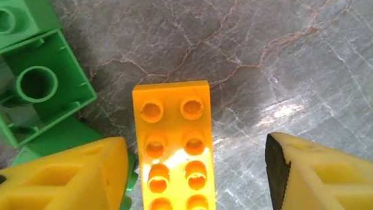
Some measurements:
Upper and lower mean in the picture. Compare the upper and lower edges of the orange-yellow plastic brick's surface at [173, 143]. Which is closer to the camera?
upper
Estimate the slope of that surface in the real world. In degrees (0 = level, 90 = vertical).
3°
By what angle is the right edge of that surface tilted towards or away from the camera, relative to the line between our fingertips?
5° away
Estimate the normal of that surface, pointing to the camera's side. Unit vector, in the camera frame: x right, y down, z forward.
x=0.05, y=0.30, z=-0.95
